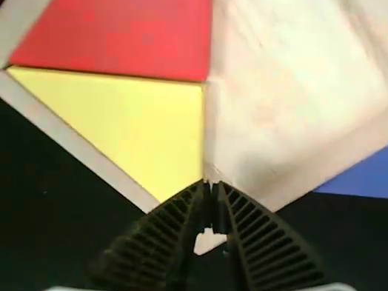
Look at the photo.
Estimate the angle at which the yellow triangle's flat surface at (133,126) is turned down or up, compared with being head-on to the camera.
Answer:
down by 29°
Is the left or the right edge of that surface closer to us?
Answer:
right
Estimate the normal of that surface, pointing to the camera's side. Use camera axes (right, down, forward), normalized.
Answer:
x=-0.16, y=0.50, z=-0.85
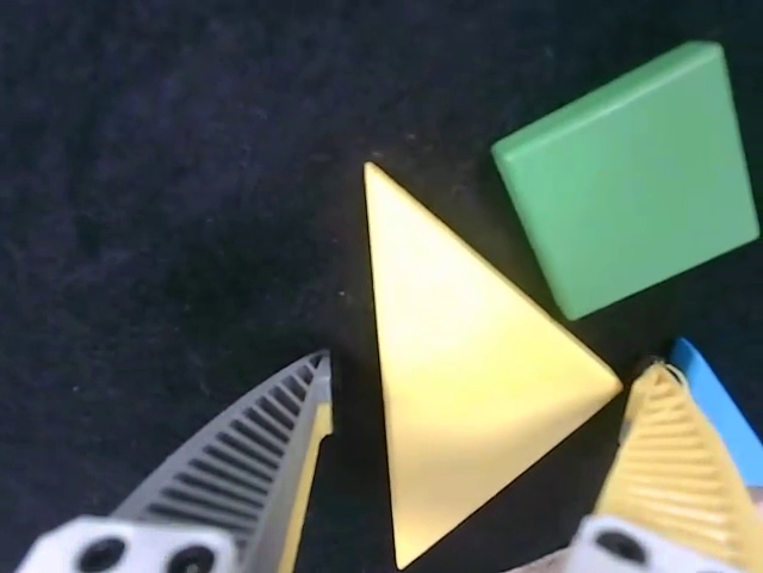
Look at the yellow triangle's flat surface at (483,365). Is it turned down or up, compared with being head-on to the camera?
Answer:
down
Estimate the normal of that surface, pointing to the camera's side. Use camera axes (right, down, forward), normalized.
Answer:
x=0.03, y=0.37, z=-0.93
